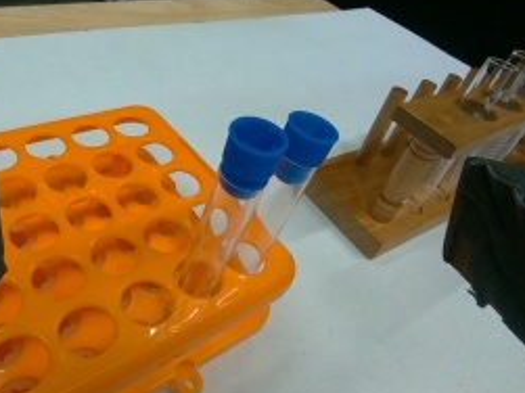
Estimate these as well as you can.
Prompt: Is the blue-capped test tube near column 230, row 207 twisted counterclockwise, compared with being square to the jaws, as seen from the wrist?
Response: no

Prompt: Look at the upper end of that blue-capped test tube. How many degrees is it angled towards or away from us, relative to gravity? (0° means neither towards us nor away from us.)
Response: towards us by 2°

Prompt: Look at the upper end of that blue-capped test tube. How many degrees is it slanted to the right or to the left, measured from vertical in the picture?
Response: to the right by 22°

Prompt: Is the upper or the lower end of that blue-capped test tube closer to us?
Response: the upper end

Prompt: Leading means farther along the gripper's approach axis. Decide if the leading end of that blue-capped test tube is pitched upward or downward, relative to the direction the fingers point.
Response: downward

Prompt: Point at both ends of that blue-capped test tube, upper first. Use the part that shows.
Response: column 265, row 119 and column 193, row 296

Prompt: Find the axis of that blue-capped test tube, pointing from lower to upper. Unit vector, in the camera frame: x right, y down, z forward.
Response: x=0.31, y=-0.66, z=-0.68

